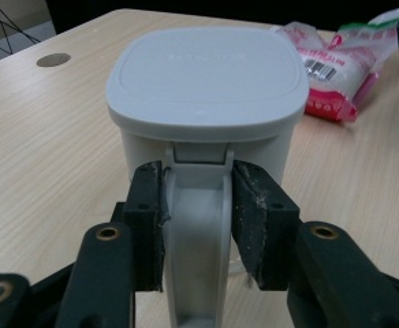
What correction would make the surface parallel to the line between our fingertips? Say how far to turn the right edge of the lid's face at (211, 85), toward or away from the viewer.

Turn it away from the viewer by 4 deg

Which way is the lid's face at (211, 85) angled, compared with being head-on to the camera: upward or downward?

Up

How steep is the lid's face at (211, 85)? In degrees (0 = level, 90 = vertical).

6 deg

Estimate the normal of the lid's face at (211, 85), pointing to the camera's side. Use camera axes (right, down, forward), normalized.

x=0.00, y=-0.67, z=-0.75

